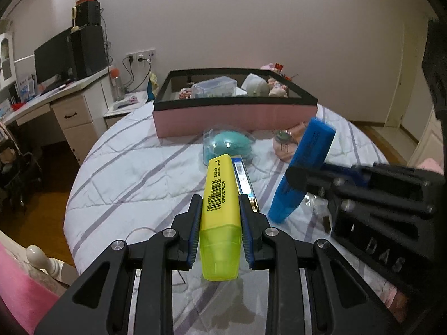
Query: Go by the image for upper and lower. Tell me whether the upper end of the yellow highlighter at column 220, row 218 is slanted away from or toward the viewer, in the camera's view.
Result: Away.
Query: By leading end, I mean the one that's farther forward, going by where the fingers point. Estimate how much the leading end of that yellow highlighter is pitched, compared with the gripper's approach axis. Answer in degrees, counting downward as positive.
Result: -21
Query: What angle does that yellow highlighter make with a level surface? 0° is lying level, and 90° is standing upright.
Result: 2°.
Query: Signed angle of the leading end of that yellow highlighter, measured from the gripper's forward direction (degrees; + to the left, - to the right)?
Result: -2
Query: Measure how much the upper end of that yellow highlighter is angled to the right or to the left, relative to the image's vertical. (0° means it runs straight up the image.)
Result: Right by 1°.
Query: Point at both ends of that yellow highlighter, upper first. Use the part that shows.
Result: column 221, row 154 and column 220, row 280
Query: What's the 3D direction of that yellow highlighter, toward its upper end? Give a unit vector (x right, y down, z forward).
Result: [-0.01, -0.65, 0.76]
